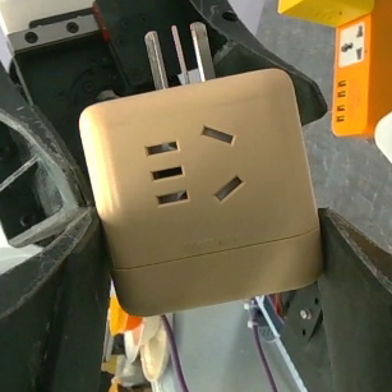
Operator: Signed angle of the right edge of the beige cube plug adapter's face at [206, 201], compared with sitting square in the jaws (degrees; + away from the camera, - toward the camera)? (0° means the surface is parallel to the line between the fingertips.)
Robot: 0
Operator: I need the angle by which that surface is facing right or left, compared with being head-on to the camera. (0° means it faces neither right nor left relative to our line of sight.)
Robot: Left by 2 degrees.
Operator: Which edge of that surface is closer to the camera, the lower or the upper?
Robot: The upper edge.
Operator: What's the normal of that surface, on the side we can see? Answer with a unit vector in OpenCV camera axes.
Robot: [-0.05, 0.16, -0.99]
